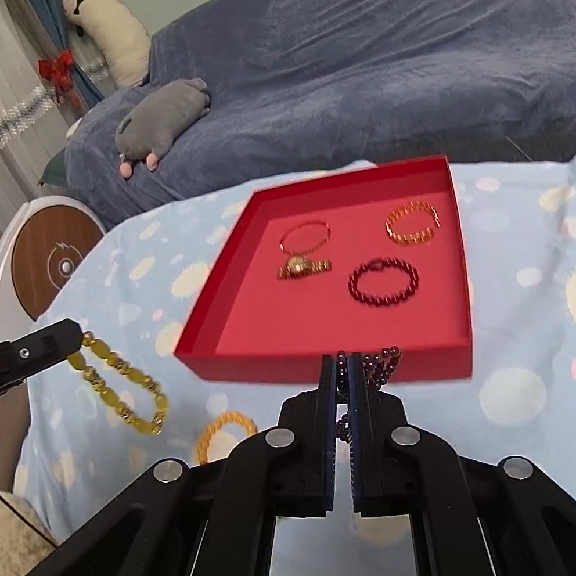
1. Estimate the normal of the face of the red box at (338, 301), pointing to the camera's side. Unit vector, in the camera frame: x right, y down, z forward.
(-0.40, -0.65, -0.65)
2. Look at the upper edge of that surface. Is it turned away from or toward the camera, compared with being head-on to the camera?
away from the camera
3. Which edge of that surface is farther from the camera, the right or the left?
the left edge
